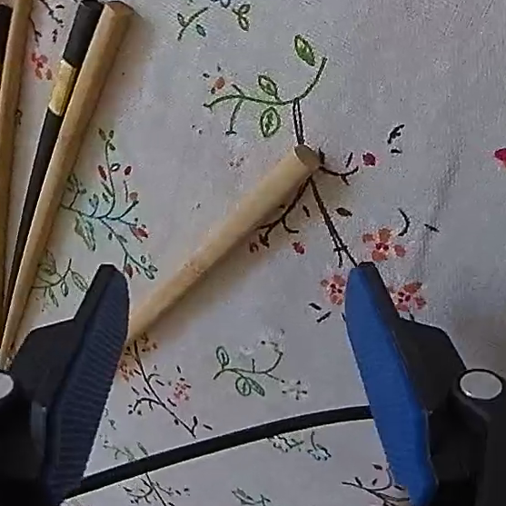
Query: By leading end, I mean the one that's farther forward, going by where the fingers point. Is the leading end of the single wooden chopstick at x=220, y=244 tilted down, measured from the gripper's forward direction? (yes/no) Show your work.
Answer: Ends: left x=124, y=337; right x=315, y=149
Axis, right to left (right, down, forward): [-0.54, 0.49, 0.69]
Fingers: [-0.03, -0.44, 0.90]
Result: Yes
